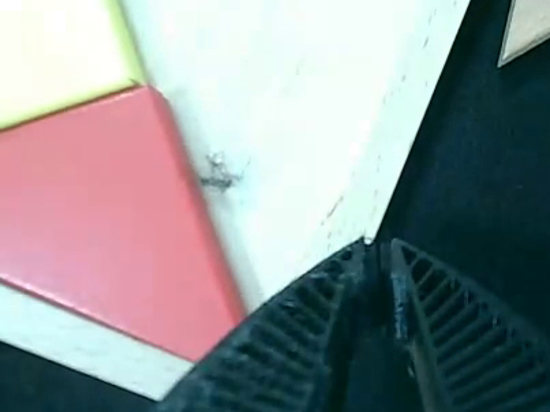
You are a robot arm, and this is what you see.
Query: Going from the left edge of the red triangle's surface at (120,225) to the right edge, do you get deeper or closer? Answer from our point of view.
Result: Closer.
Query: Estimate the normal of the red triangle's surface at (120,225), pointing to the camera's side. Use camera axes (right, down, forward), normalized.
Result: (-0.16, -0.02, -0.99)
